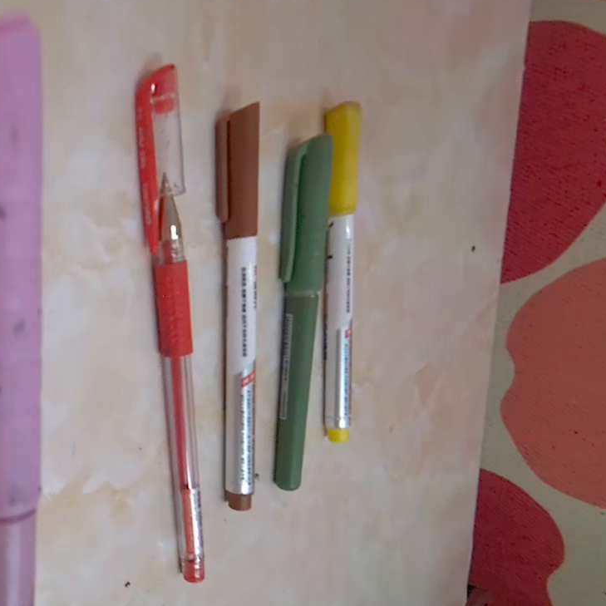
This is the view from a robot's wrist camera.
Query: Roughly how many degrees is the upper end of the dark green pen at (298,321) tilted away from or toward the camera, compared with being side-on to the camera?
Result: Toward by 5°.
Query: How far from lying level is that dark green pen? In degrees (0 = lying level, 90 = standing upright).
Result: 1°.
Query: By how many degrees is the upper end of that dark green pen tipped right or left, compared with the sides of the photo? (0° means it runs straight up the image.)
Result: Right by 4°.
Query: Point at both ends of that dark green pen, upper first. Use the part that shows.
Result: (310,136) and (287,490)
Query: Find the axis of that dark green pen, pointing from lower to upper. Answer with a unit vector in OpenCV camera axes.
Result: [0.02, -1.00, -0.05]
